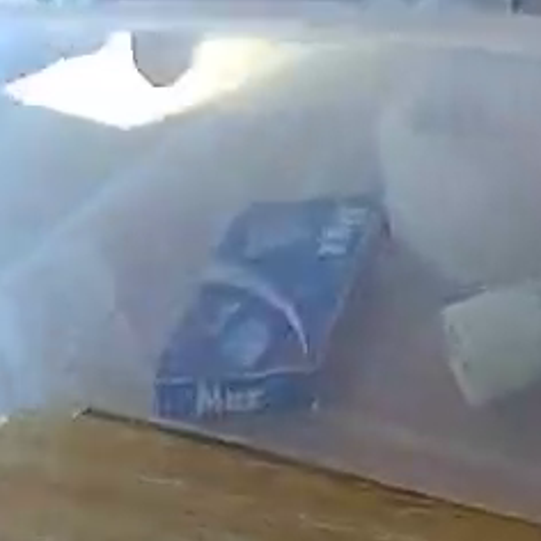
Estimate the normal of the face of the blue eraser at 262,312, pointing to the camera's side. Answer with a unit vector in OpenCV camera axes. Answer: x=-0.54, y=0.60, z=-0.59
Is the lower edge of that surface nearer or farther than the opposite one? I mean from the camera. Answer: farther
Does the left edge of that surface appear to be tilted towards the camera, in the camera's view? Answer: no
